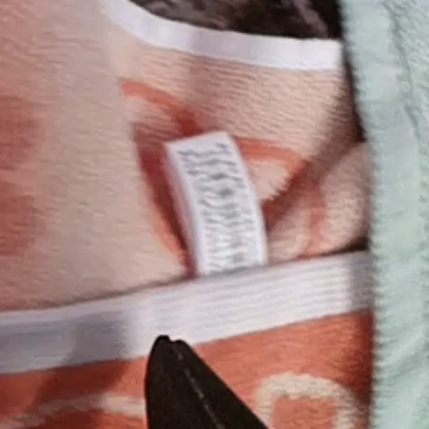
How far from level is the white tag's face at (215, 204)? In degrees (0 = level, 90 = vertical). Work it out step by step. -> Normal (right, down, forward): x=0.39, y=-0.06, z=-0.92
Up: x=0.26, y=0.25, z=-0.93
Result: 19°
